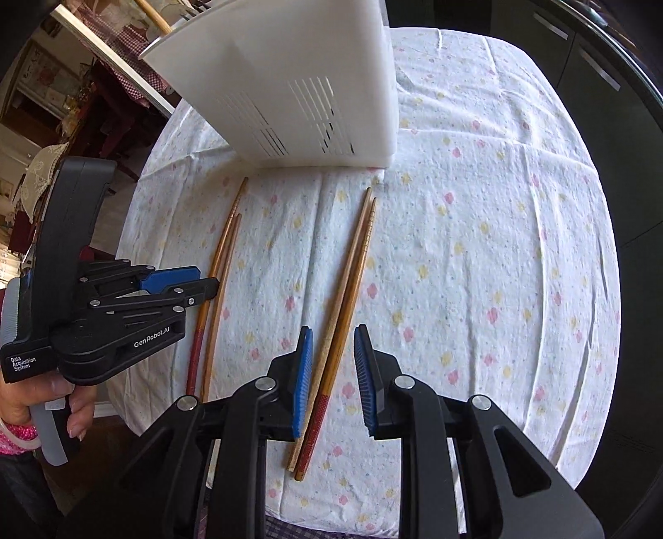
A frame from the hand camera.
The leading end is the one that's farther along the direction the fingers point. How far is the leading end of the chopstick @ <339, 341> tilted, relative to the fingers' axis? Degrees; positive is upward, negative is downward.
65

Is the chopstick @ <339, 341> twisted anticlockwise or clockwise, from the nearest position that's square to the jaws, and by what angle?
clockwise by 17°

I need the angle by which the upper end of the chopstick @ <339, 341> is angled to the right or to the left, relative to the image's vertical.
right by 16°

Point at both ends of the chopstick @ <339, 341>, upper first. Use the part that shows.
<375, 198> and <297, 480>

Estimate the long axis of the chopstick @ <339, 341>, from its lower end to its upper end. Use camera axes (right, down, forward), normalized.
[0.26, -0.95, 0.19]

